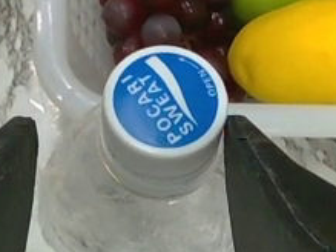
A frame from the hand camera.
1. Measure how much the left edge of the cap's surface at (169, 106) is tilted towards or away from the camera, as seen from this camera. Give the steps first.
Normal (right, down, forward): x=0.11, y=-0.40, z=-0.91
Result: 7 deg towards
